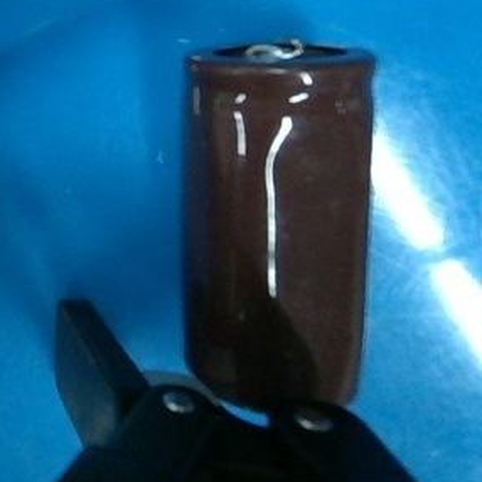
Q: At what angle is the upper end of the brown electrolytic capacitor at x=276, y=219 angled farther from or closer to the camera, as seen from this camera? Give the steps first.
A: Ends: upper x=284, y=41; lower x=266, y=411
Axis, lower to upper (right, down, forward): [0.07, -0.92, -0.40]
Result: 23 degrees closer.
